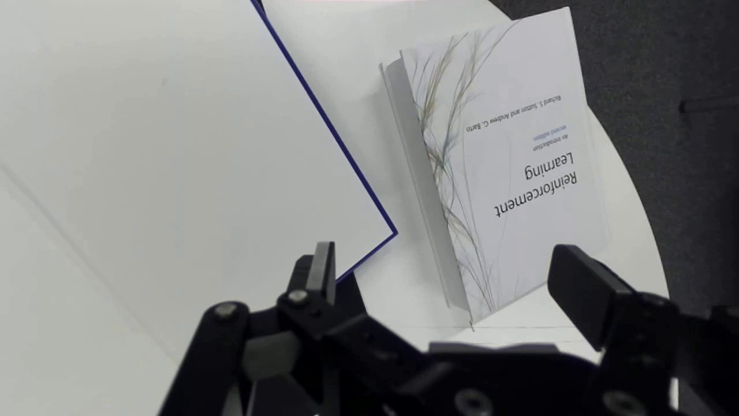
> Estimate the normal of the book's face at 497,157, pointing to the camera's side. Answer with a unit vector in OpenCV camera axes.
(0.40, 0.09, -0.91)
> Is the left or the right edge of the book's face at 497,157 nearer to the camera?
Left
